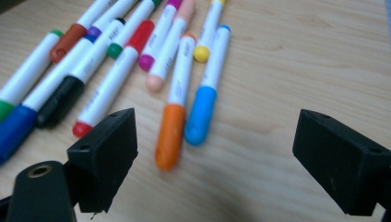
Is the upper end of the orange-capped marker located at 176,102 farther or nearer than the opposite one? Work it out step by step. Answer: Ends: upper 189,33; lower 164,170
Axis, lower to upper (right, down, forward): x=0.10, y=-0.83, z=0.55
Result: farther
